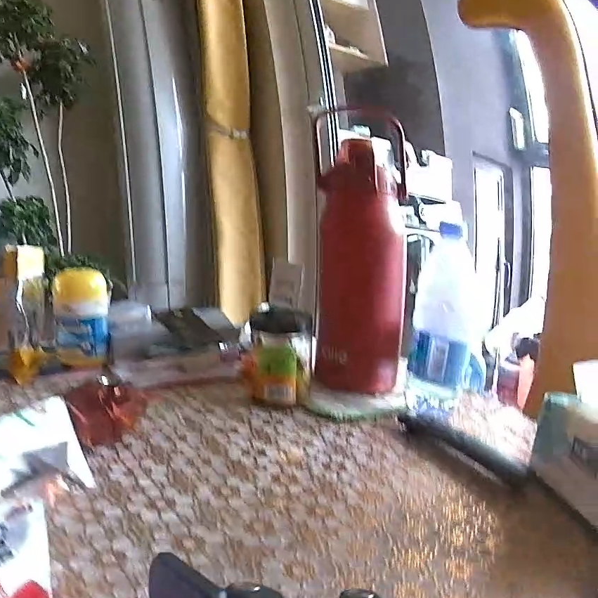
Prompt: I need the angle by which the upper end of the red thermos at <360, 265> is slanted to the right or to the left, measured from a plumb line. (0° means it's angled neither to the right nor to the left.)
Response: 2° left

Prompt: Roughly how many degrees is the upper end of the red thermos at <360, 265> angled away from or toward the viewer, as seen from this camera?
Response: 0°

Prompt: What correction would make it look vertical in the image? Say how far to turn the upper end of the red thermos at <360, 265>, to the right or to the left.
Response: Turn it 1° right

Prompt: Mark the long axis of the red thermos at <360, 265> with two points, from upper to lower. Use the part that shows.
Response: <352, 137> and <355, 394>

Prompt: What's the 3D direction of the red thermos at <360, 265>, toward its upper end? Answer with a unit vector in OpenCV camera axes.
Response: [0.03, -1.00, -0.07]

